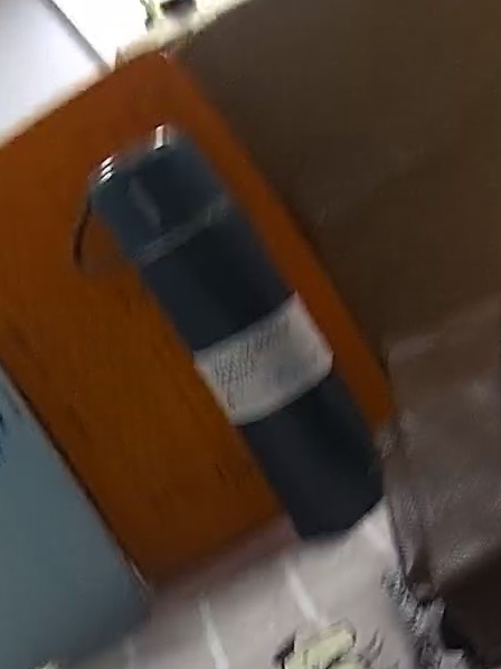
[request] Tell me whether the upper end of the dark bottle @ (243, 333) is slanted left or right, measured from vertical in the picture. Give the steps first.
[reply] Ends: upper (122, 150); lower (350, 526)
Result: left
